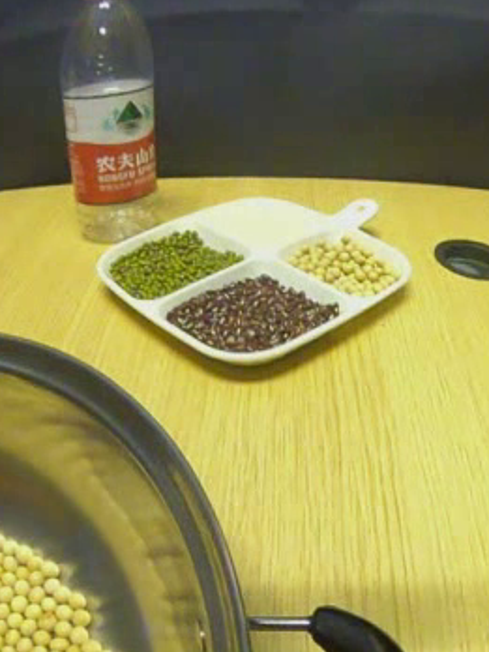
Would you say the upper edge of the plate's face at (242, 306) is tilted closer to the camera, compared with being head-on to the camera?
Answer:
No.
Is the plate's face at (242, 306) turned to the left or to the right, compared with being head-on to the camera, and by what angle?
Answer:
6° to the left.
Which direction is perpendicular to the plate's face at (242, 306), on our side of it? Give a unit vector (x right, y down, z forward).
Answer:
x=-0.06, y=-0.78, z=-0.62
